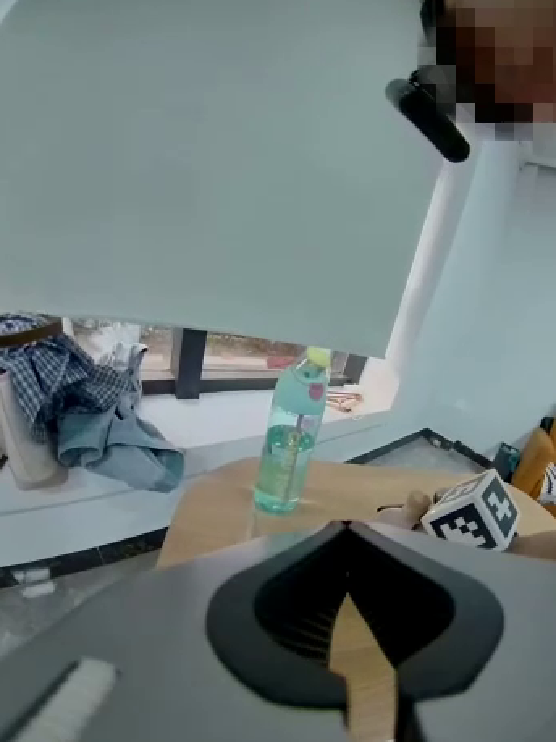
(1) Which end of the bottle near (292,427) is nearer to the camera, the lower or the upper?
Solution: upper
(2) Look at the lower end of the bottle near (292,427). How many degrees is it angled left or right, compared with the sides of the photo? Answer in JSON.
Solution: {"direction": "left", "degrees": 14}
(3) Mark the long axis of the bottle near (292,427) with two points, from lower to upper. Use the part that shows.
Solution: (272,513) and (314,345)
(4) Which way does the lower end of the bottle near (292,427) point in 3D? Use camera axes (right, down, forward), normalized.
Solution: x=-0.22, y=0.95, z=0.22
